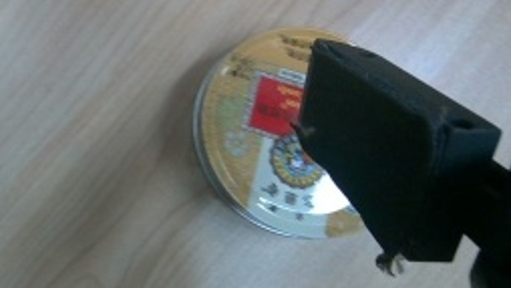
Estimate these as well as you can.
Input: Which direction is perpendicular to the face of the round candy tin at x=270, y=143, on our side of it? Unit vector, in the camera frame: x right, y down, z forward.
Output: [0.28, -0.08, -0.96]
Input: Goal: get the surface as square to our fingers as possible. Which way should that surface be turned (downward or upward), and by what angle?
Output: Turn it down by 34 degrees
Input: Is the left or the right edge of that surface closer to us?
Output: Left
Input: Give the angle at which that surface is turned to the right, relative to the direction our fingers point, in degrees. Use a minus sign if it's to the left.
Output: -3
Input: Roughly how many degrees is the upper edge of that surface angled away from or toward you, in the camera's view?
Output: Away by 5 degrees
